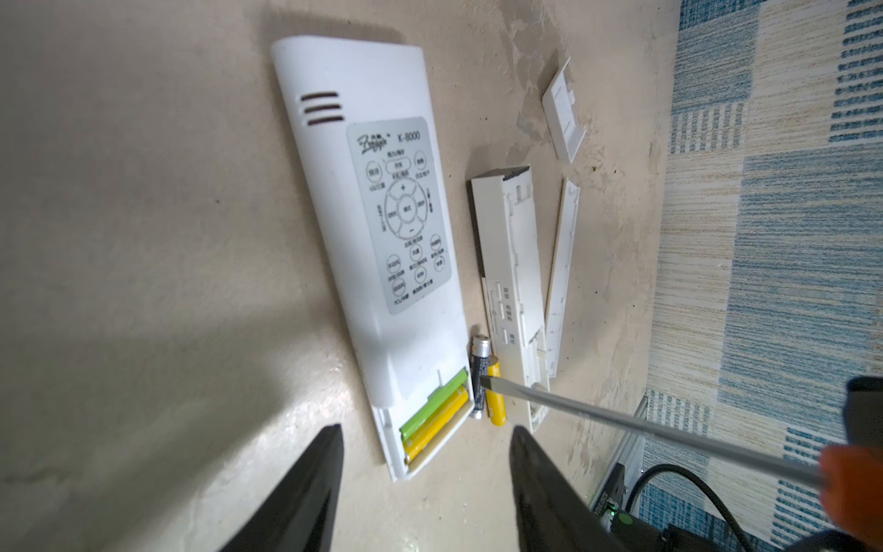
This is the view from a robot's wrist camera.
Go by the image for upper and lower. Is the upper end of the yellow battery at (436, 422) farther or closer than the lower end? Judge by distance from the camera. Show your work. Ends: upper (466, 389); lower (403, 457)
Axis, lower to upper (right, down, forward): (0.63, -0.37, 0.68)
Result: farther
